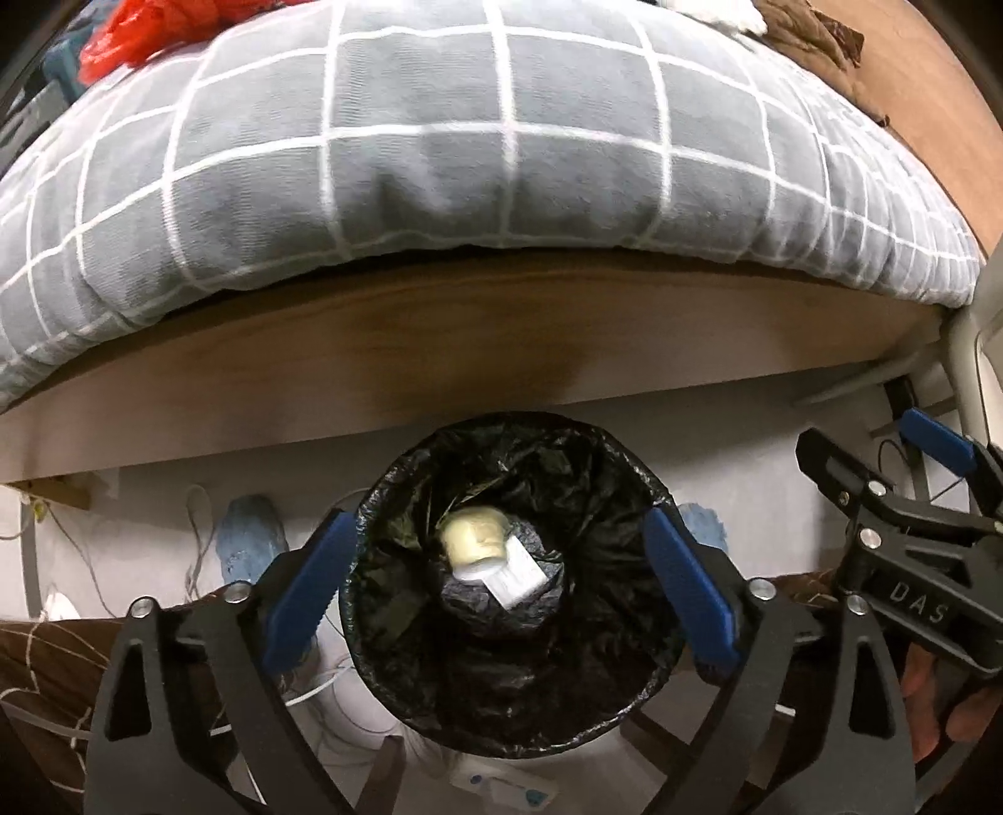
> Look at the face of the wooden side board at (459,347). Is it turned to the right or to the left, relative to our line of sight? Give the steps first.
Normal (right, down, forward): (0.18, 0.93, -0.33)
Result: right
